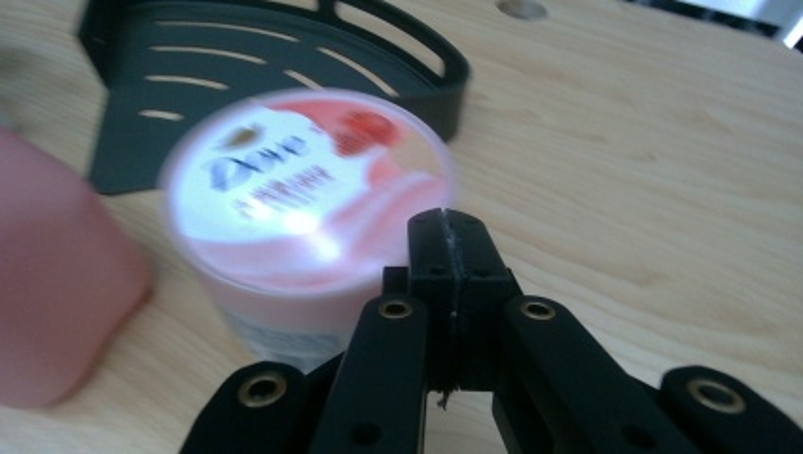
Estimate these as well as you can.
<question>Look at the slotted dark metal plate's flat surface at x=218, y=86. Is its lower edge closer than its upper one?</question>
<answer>Yes.</answer>
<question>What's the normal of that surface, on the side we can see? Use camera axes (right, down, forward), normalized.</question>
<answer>[0.07, -0.62, -0.78]</answer>
